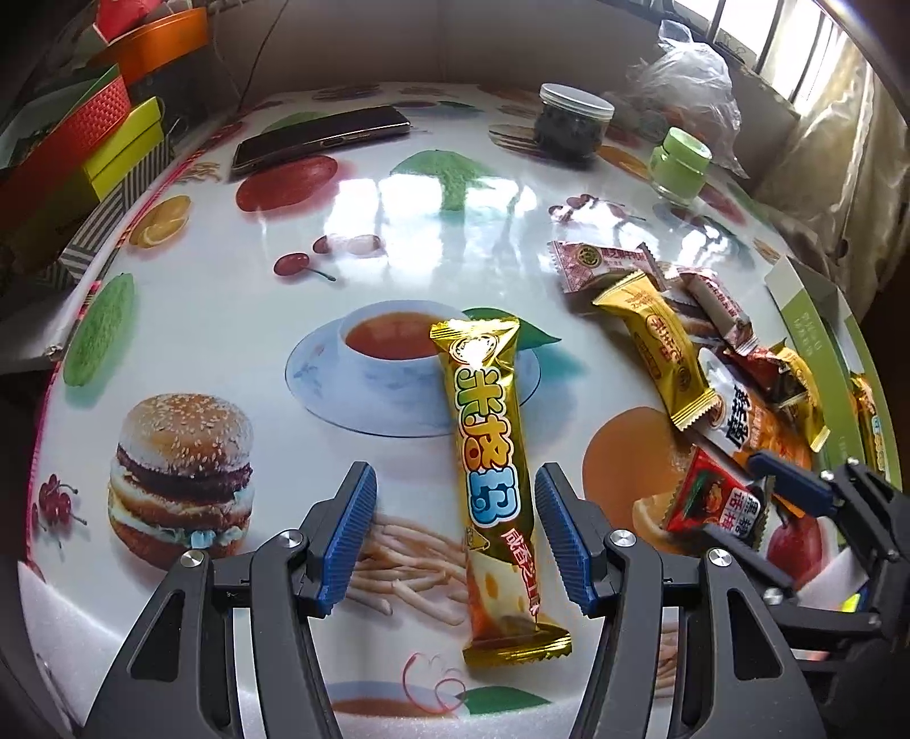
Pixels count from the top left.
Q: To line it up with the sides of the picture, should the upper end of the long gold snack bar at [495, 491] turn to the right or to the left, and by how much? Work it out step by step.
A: Ends: upper [475, 316]; lower [509, 664]
Result: turn it 6° right
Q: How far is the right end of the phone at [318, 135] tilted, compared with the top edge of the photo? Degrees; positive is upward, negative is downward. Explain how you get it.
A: Ends: right [409, 118]; left [229, 165]
Result: 15
